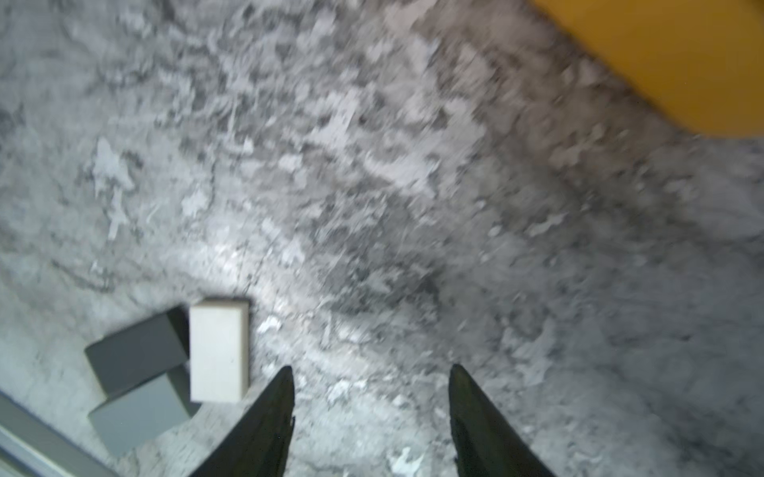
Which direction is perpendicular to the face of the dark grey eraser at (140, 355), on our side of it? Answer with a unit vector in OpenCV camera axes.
x=0.06, y=0.09, z=-0.99
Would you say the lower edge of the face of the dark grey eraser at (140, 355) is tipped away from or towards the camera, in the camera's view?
Away from the camera.
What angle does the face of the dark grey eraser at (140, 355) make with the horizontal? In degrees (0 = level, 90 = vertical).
1°.
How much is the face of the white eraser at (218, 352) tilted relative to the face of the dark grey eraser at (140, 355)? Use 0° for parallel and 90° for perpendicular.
2°.
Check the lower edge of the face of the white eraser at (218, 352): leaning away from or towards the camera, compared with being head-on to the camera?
Away from the camera.
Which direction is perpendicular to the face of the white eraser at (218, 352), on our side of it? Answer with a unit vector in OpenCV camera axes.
x=0.03, y=0.10, z=-0.99
